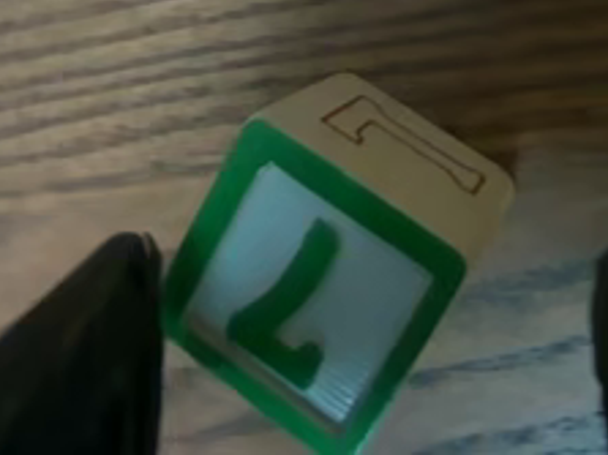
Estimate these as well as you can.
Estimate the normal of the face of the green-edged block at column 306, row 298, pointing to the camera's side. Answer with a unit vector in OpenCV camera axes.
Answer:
[-0.36, 0.32, -0.88]
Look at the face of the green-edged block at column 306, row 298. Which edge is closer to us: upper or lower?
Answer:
upper
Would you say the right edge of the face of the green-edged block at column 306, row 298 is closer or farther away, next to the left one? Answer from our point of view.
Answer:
closer
